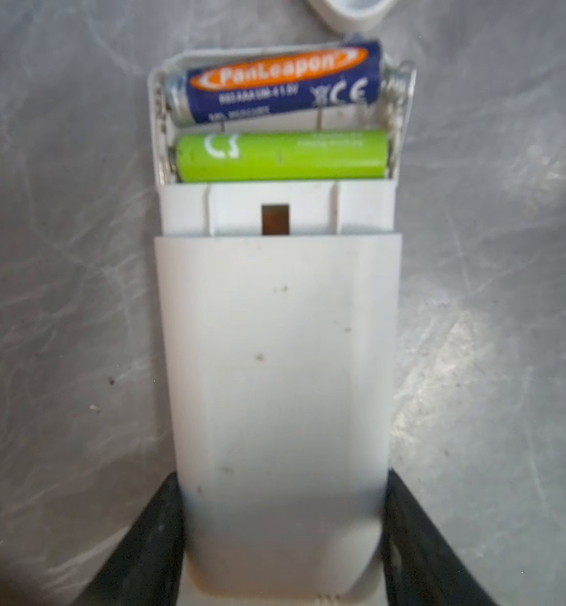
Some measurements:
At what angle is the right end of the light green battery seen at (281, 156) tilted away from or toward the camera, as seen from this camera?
toward by 3°
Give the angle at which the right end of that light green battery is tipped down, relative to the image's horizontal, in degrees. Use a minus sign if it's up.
-2
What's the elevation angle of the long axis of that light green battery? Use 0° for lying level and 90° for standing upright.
1°
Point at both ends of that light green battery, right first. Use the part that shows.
(388, 153) and (175, 160)
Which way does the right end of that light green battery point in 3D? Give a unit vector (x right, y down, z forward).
[1.00, -0.01, -0.05]
